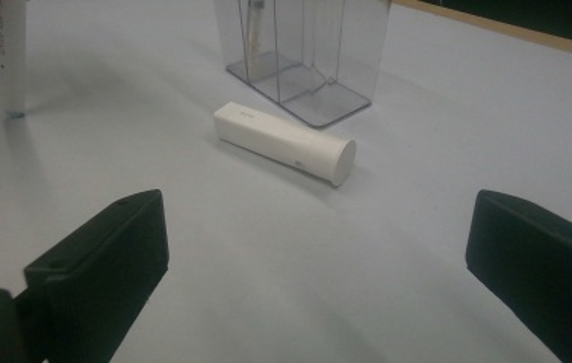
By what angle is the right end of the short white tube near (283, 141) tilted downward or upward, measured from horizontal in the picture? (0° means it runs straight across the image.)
downward by 20 deg
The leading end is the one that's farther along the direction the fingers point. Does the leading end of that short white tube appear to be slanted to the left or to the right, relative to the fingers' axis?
to the left
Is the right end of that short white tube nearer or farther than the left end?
nearer
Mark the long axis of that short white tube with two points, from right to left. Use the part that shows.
(352, 166) and (213, 116)
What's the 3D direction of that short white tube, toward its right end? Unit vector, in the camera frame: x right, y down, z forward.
[0.81, 0.35, -0.47]
